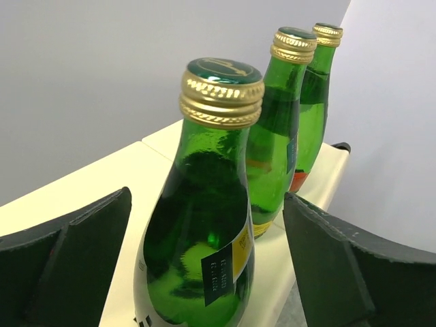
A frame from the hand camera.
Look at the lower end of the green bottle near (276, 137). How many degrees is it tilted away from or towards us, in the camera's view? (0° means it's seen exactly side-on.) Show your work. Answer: Ends: lower (261, 238); upper (291, 27)
Axis, upper to lower (right, down, forward): (-0.04, 0.90, 0.43)
Result: Away from us by 22°.
